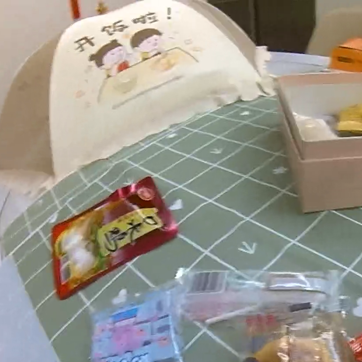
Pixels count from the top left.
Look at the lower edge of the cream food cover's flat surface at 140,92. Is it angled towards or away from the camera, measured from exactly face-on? towards
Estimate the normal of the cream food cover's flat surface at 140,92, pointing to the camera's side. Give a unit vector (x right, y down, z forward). (0.10, -0.15, -0.98)
